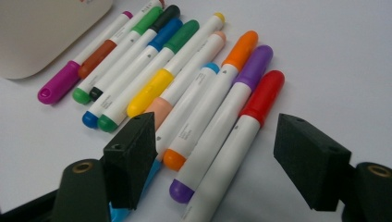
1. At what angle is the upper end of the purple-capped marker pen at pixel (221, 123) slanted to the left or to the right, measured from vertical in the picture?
To the right by 30 deg.
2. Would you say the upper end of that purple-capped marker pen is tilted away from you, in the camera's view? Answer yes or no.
Yes.
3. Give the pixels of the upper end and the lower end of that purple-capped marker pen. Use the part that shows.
(267, 45) and (176, 201)
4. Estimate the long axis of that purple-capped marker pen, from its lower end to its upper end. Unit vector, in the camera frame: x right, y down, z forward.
(0.51, -0.77, 0.37)
